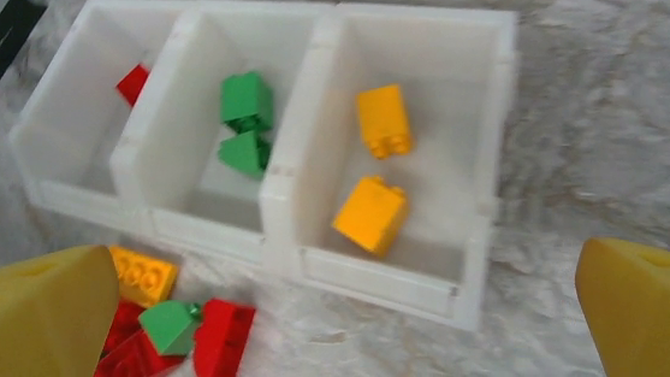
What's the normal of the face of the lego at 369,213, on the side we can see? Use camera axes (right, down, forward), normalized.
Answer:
x=-0.27, y=-0.27, z=-0.93
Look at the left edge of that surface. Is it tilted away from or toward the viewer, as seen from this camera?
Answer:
Away
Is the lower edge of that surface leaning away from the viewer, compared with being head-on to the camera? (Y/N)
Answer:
N
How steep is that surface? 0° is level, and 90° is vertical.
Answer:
2 degrees
